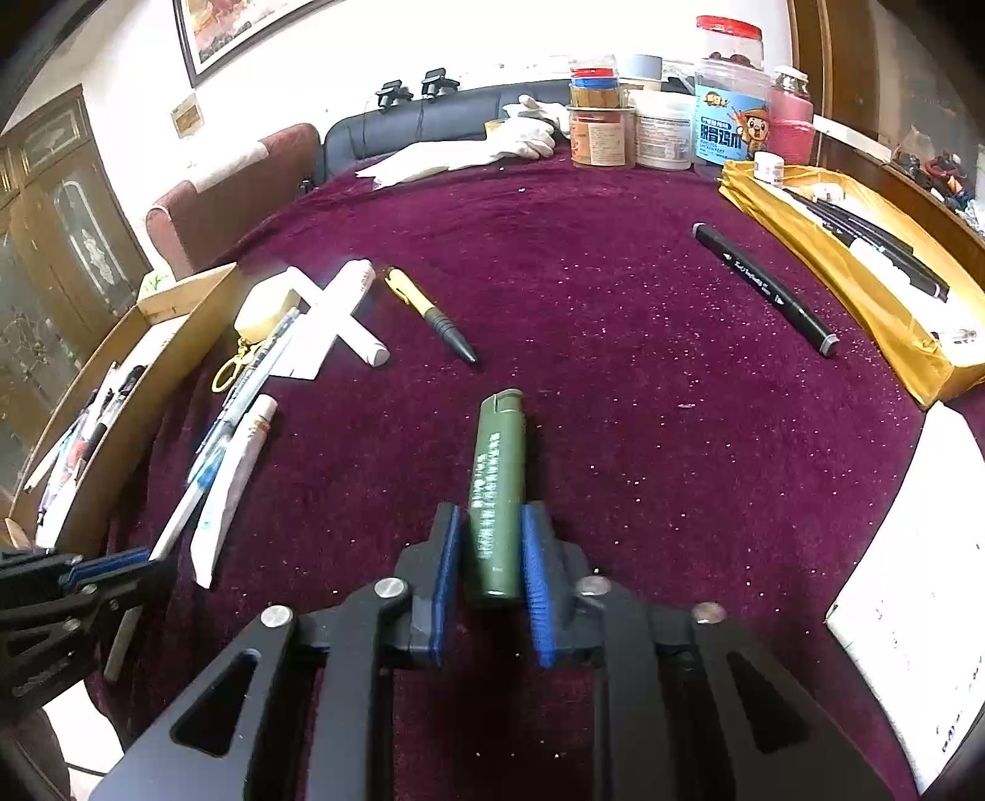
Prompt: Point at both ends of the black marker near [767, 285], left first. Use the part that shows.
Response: [693, 225] and [832, 355]

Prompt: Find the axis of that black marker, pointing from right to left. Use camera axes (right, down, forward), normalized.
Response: x=-0.20, y=-0.73, z=0.65

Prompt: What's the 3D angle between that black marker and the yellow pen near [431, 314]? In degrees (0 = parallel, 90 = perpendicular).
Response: 21 degrees

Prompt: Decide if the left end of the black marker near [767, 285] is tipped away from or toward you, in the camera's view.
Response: Away

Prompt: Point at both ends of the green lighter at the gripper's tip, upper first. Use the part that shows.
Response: [502, 388] and [492, 601]

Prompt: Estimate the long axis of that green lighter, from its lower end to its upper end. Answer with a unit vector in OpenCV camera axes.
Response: x=0.05, y=-0.73, z=0.69

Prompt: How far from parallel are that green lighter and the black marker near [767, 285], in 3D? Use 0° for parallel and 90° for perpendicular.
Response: 14 degrees

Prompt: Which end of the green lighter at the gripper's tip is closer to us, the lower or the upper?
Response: Lower

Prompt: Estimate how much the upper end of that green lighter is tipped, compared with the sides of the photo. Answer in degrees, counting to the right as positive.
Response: 3

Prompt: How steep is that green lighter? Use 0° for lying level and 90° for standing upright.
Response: 3 degrees

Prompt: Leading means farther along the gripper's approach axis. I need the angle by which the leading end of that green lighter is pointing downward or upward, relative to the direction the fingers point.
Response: Up by 34 degrees

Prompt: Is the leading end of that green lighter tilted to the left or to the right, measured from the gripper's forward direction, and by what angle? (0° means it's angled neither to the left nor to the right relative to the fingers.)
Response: Right by 4 degrees

